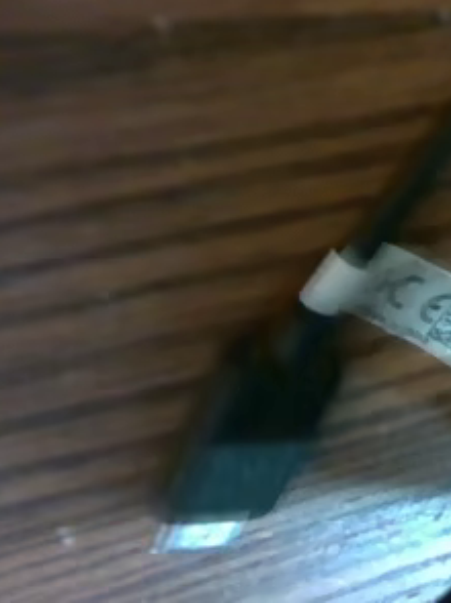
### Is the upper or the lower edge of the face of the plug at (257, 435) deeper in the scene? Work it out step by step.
Normal (right, down, forward): [-0.14, 0.52, -0.84]
Result: lower

